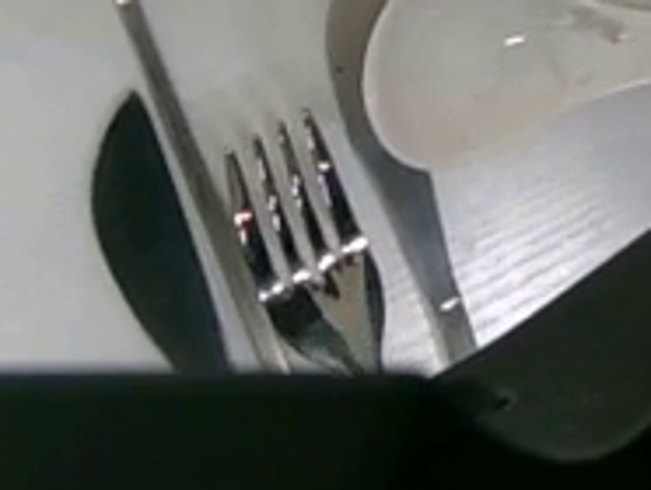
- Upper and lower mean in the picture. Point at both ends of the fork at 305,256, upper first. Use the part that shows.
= 252,134 and 359,379
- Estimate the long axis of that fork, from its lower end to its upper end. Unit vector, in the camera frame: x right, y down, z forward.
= (-0.37, -0.86, -0.35)
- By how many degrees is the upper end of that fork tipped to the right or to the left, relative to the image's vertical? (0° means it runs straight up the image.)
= to the left by 24 degrees
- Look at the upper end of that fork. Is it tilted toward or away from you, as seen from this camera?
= toward me
